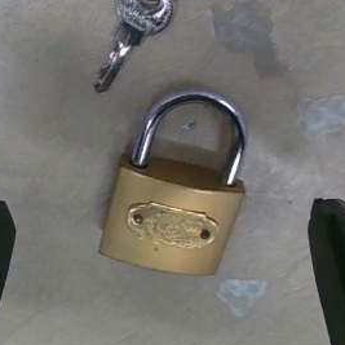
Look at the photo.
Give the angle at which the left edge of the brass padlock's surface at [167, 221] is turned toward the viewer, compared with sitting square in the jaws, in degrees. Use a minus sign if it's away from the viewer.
2

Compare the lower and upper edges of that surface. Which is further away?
the lower edge

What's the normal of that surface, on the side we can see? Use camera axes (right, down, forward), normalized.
(0.00, 0.47, -0.88)

